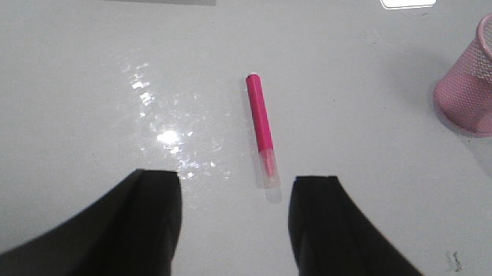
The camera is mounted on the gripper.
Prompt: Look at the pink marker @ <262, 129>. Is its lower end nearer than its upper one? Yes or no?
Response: Yes.

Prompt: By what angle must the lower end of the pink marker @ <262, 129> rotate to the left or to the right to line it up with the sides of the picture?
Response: Turn it 11 degrees left.

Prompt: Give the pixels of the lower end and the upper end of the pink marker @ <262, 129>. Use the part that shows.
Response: <273, 187> and <251, 73>

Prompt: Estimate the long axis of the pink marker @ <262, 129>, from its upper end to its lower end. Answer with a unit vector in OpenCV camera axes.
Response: (0.15, 0.90, -0.41)

